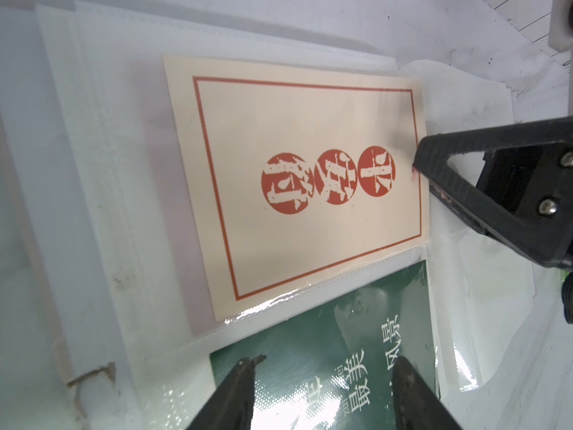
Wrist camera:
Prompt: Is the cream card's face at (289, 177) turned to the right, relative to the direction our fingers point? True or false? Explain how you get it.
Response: Normal (right, down, forward): (0.40, -0.03, -0.92)
Fingers: (0.10, -0.42, 0.90)
Result: true

